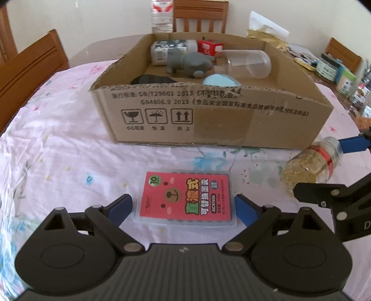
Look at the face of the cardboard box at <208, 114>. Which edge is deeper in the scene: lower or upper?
Lower.

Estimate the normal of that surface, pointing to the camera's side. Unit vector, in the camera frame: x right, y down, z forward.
(-0.05, 0.77, -0.63)

